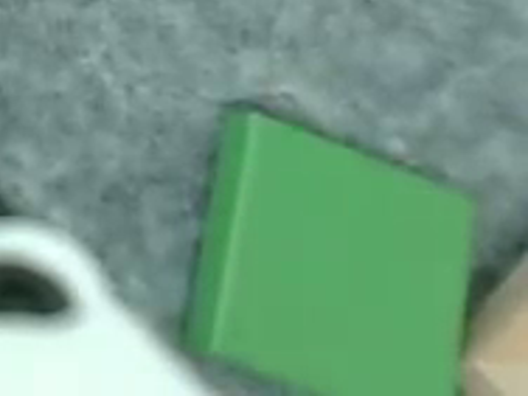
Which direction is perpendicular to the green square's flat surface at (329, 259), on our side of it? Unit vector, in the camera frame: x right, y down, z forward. (0.49, -0.08, -0.87)
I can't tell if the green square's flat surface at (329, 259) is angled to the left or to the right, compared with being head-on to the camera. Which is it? Right.
